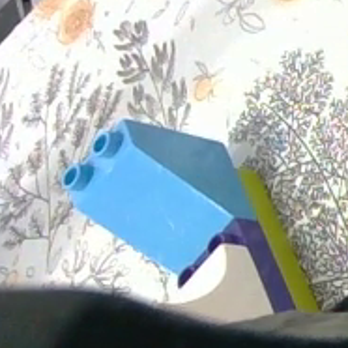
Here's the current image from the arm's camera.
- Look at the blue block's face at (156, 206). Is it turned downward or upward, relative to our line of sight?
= Down.
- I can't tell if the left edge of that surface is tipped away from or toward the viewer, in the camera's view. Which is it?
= Away.
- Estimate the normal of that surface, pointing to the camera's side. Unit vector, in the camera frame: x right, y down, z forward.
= (-0.48, 0.24, -0.85)
